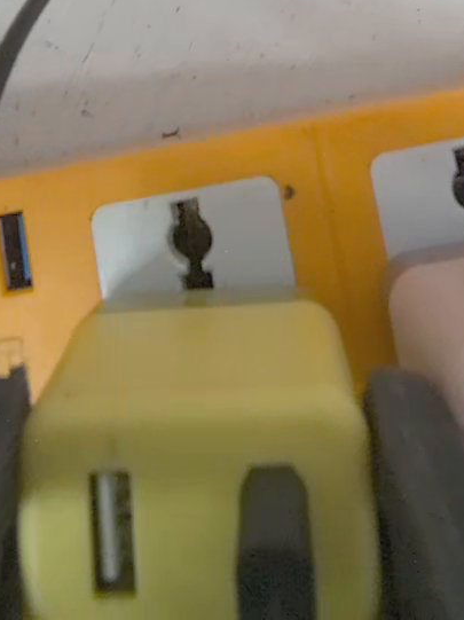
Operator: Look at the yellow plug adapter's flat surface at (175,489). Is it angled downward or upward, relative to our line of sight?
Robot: Downward.
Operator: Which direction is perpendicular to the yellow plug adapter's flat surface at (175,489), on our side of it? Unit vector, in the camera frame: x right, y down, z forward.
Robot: (0.07, 0.17, -0.98)
